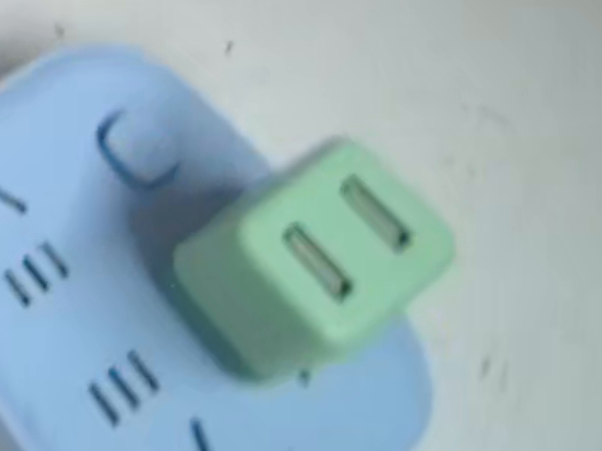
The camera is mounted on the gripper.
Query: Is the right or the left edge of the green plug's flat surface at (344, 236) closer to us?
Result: Left.
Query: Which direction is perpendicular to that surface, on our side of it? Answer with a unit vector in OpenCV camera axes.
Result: (0.41, -0.27, -0.87)
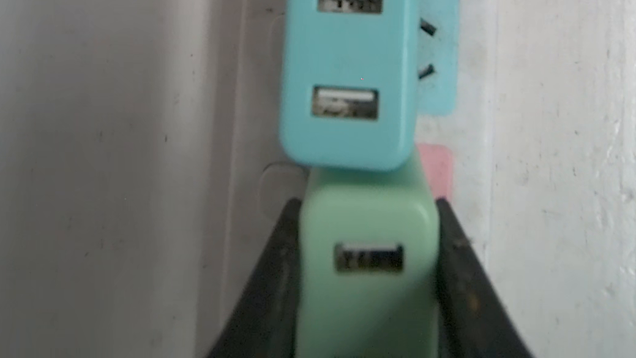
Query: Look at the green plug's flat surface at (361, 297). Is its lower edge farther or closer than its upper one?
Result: Farther.
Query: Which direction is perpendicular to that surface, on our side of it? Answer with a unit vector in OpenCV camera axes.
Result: (-0.13, 0.39, -0.91)
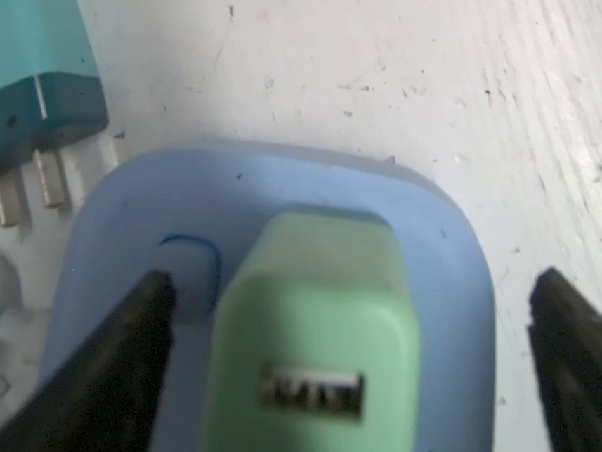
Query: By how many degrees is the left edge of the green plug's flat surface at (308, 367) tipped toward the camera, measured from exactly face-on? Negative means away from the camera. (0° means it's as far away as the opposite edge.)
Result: -8
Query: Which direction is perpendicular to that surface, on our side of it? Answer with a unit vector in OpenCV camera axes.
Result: (-0.15, 0.23, -0.96)
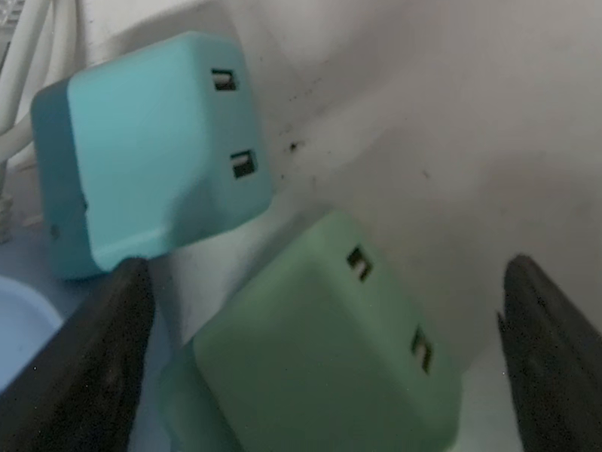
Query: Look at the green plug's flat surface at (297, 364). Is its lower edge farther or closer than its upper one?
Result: Farther.
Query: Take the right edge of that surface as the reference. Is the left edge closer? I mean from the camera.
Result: No.
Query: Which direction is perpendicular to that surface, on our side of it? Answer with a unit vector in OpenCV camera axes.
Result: (-0.33, 0.16, -0.93)
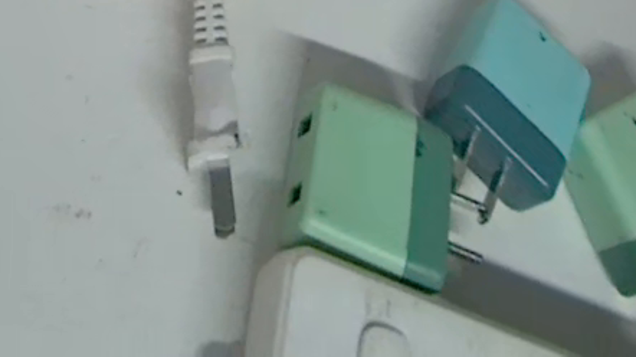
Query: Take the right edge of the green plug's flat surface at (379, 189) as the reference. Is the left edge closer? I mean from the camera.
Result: Yes.
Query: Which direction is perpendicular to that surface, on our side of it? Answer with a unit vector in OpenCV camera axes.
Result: (0.33, -0.14, -0.93)
